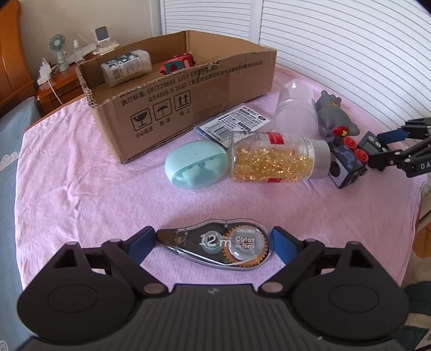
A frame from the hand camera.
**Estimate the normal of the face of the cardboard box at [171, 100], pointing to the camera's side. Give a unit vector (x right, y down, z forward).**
[0.64, 0.60, -0.48]

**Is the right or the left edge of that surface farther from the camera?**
Right

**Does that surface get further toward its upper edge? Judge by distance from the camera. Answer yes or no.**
No

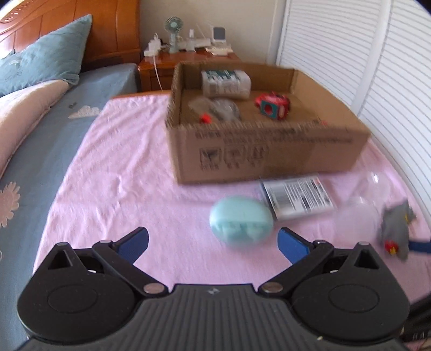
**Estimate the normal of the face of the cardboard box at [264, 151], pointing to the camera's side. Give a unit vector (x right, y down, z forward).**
[0.14, 0.72, -0.68]

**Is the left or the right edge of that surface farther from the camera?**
Right

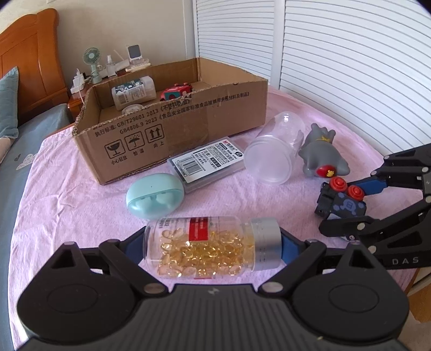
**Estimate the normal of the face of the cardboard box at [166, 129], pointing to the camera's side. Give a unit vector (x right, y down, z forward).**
[0.48, 0.60, -0.64]

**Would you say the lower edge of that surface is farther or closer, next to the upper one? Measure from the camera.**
Farther

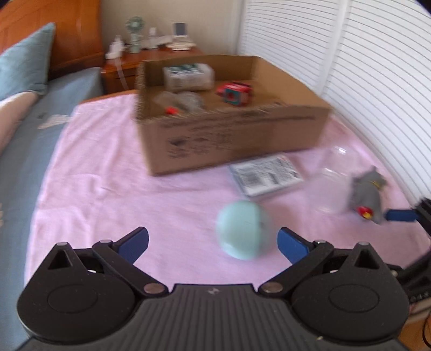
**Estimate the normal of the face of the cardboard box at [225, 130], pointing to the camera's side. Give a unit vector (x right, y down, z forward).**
[0.31, 0.72, -0.63]

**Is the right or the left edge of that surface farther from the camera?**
Right

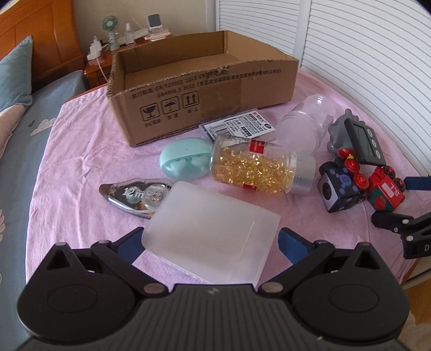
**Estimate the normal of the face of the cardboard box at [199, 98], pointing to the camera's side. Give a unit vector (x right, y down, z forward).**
[0.41, 0.72, -0.57]

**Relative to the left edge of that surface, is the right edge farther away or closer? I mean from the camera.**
Farther away

